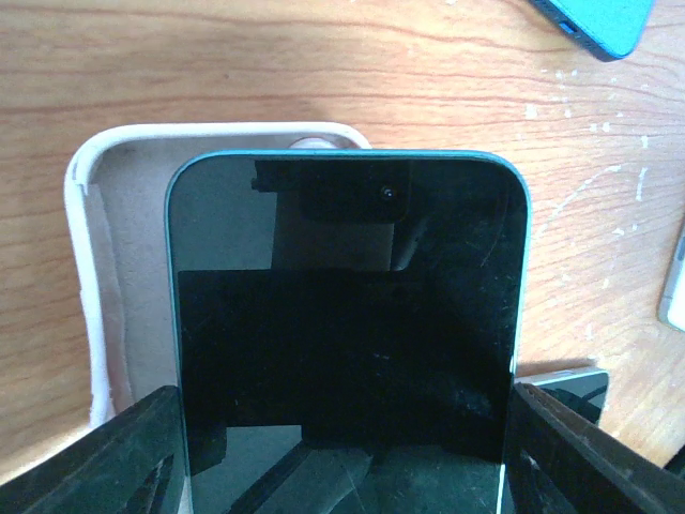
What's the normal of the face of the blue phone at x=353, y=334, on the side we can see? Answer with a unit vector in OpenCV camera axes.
x=0.04, y=0.17, z=-0.98

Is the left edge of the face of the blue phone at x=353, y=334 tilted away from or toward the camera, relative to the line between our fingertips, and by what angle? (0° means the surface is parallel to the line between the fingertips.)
3 degrees toward the camera.

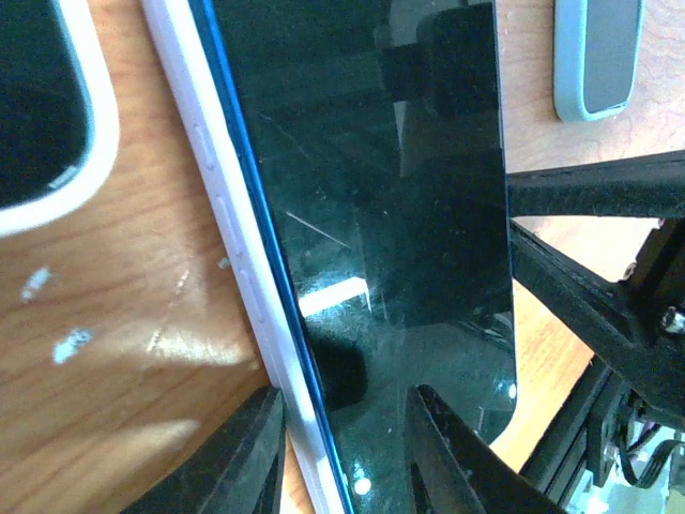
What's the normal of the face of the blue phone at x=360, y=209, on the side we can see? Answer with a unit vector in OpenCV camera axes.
x=0.60, y=0.17, z=-0.78

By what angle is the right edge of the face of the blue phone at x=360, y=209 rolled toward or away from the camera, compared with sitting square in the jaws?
37 degrees away from the camera.

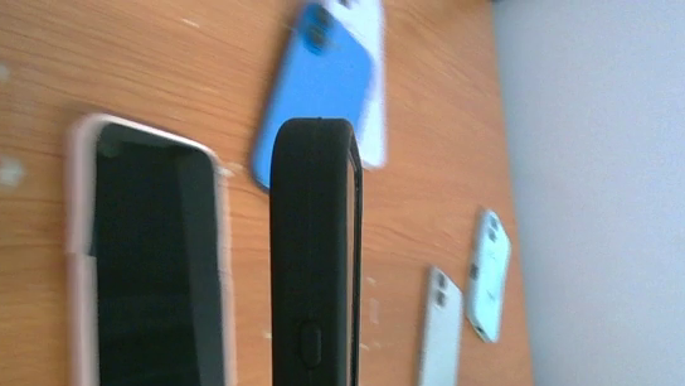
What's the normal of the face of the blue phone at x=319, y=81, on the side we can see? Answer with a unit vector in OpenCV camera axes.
x=0.72, y=-0.22, z=-0.66

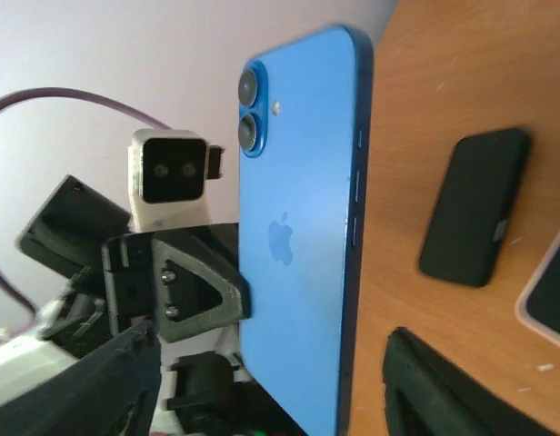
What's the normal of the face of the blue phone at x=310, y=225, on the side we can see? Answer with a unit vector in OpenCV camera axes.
x=-0.81, y=0.10, z=-0.58

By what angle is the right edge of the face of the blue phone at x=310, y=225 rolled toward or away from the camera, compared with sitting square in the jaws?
54 degrees toward the camera.

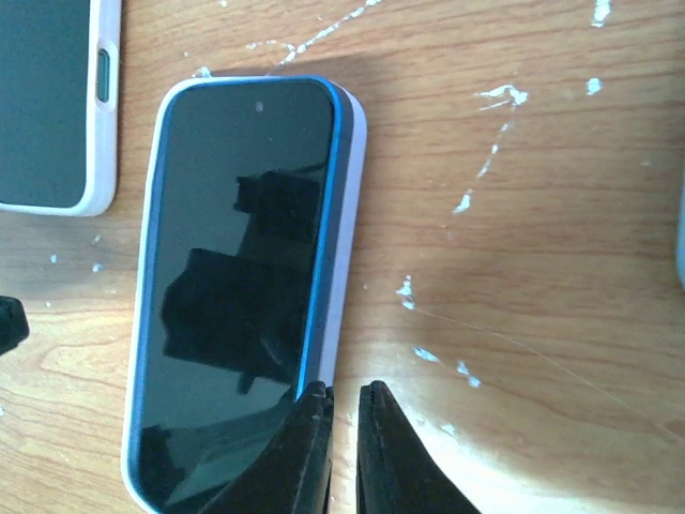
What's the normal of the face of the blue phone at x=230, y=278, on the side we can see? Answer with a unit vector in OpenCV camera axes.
x=-0.47, y=0.02, z=-0.88

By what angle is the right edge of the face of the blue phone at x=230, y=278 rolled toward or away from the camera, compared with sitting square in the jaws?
27 degrees toward the camera.

